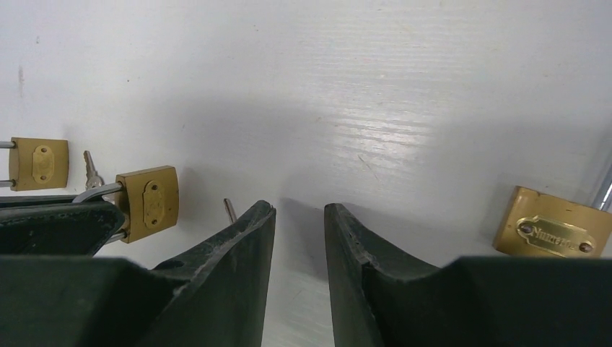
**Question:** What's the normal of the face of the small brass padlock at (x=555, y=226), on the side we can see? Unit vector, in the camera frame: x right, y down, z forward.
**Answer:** x=-0.44, y=-0.03, z=-0.90

